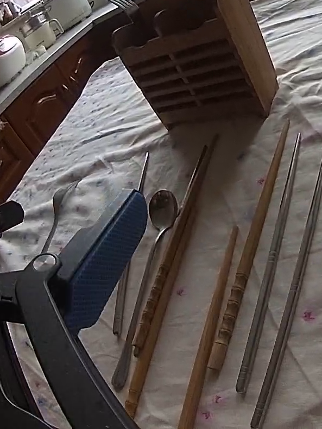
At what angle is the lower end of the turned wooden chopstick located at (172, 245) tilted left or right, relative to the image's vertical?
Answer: left by 20°
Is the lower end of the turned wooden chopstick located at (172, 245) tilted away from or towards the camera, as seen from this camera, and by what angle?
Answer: towards the camera by 30°
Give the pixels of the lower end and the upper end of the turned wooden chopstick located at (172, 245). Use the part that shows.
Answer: (135, 356) and (216, 133)
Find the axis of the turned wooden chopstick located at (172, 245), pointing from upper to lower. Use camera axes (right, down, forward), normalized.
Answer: (-0.36, 0.79, -0.50)
